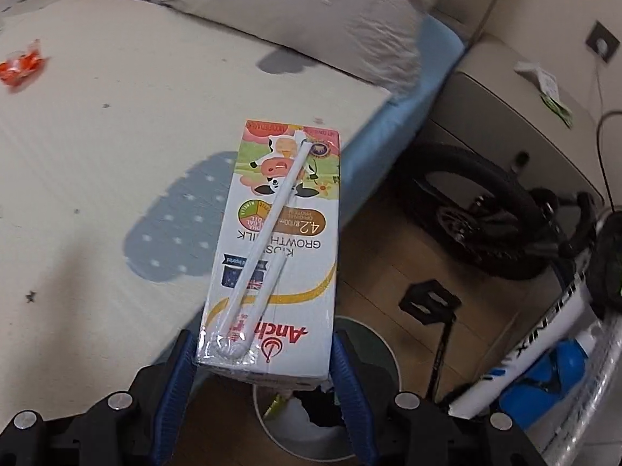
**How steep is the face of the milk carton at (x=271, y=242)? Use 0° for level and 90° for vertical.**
3 deg

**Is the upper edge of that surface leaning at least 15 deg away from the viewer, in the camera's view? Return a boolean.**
true

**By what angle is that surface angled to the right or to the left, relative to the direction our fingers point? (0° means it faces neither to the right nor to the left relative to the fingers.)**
right by 4 deg

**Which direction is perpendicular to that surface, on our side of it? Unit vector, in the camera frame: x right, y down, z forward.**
(0.19, -0.43, -0.89)

